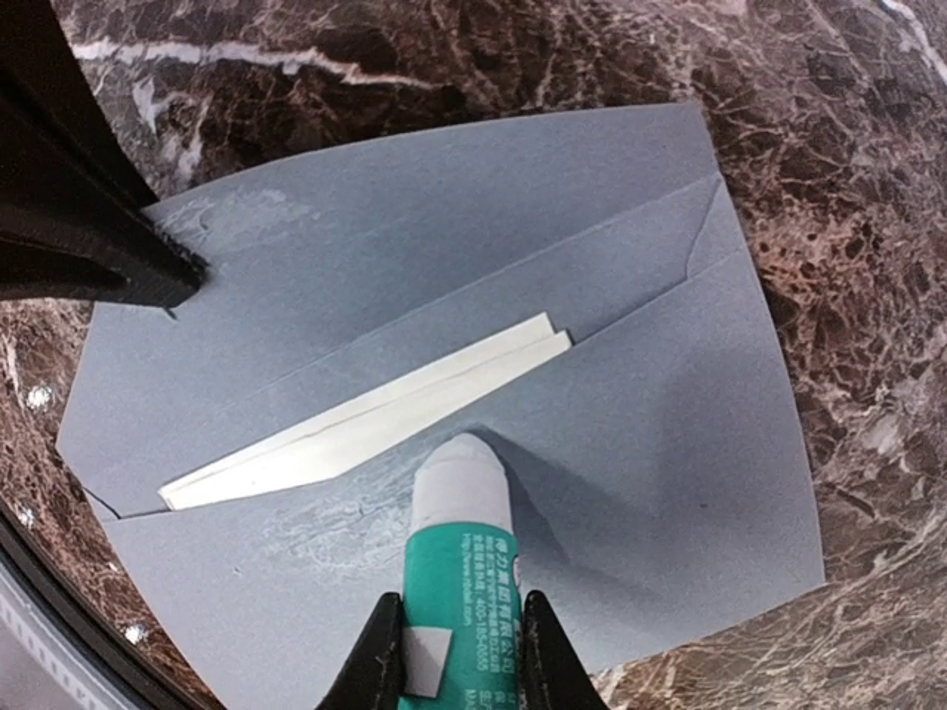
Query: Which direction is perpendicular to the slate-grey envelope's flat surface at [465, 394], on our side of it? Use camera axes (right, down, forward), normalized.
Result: (-0.16, 0.21, -0.96)
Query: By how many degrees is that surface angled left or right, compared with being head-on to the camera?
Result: Left by 11°
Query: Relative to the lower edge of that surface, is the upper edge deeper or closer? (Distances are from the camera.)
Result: Closer
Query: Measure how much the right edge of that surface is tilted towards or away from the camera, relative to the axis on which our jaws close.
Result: Towards by 11°
